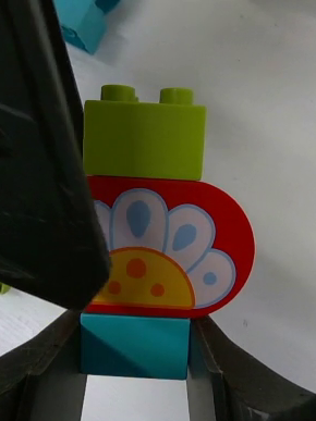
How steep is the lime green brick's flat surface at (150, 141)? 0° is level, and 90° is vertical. 13 degrees.
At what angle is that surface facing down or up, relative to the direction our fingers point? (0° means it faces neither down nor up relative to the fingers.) 38 degrees up.
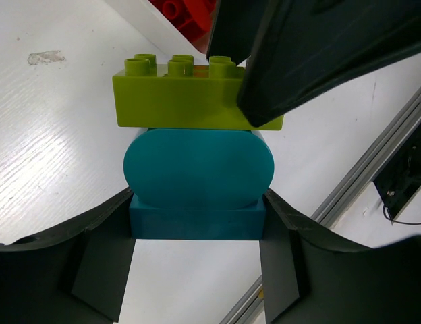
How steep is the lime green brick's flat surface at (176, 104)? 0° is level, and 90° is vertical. 27 degrees.
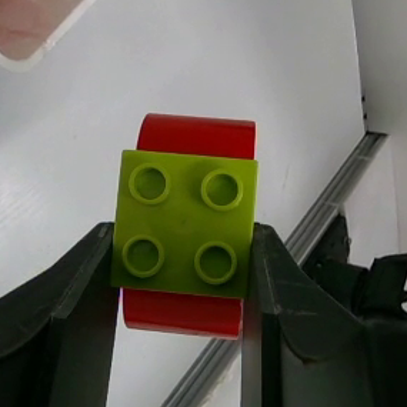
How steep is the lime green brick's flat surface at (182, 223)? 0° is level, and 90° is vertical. 58 degrees.
